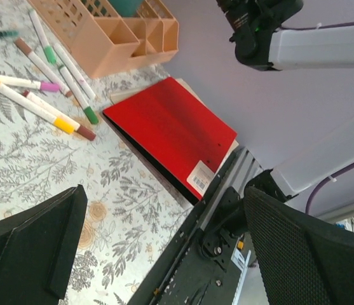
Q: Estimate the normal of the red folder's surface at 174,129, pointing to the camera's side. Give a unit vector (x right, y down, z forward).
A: x=0.55, y=-0.61, z=-0.57
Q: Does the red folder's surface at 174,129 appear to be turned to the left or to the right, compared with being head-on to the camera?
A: right
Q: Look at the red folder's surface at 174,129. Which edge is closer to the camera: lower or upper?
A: lower
